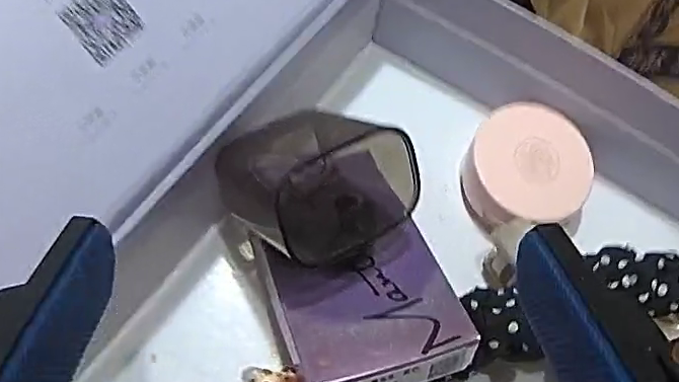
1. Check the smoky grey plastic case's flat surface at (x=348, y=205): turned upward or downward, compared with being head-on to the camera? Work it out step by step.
Normal (right, down, forward): (0.52, 0.27, -0.81)
Result: Downward
